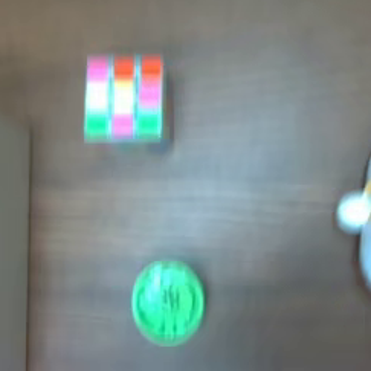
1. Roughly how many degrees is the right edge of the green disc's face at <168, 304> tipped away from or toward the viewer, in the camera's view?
toward the viewer by 10 deg
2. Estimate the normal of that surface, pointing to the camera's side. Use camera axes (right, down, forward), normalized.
[-0.14, -0.09, -0.99]
